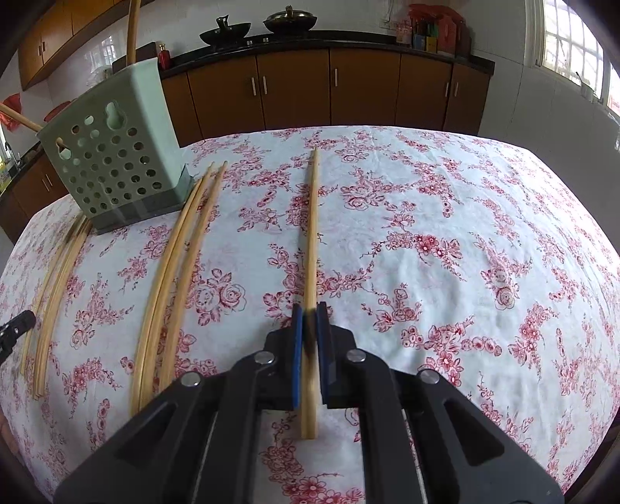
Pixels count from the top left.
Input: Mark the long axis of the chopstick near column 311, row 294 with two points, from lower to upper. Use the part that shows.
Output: column 306, row 439 and column 314, row 147
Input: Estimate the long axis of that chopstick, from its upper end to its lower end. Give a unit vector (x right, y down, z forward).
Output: [-0.02, 0.76, -0.64]
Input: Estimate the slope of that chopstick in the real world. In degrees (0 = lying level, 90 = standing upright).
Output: 0 degrees
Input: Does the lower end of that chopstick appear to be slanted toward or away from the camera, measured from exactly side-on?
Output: toward
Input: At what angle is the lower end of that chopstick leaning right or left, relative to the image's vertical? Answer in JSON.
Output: {"direction": "left", "degrees": 2}
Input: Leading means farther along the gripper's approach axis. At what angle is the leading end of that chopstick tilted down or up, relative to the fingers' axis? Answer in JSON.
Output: {"direction": "up", "degrees": 35}
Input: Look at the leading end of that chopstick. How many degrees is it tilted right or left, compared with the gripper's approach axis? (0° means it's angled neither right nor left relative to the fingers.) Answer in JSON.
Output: {"direction": "right", "degrees": 2}
